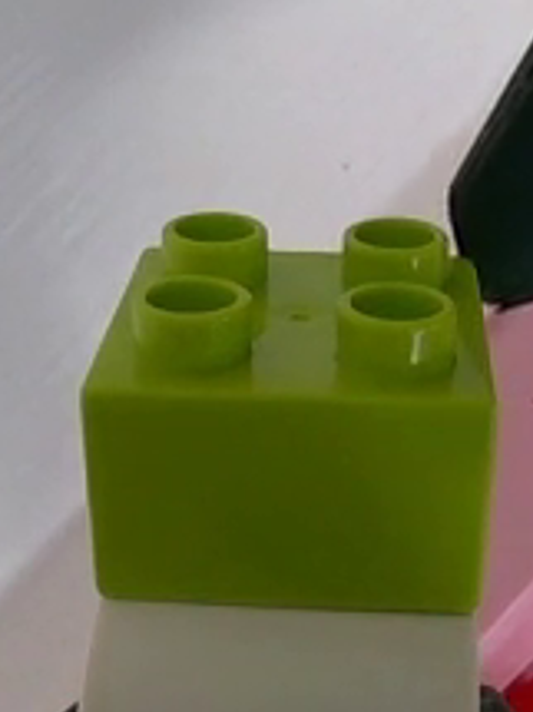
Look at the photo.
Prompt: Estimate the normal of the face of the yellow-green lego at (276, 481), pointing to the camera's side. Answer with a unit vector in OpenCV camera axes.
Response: (-0.06, 0.36, -0.93)

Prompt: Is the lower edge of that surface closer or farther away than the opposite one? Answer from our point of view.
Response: farther away

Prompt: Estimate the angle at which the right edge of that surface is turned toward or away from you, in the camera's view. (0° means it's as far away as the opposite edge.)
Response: 3° toward

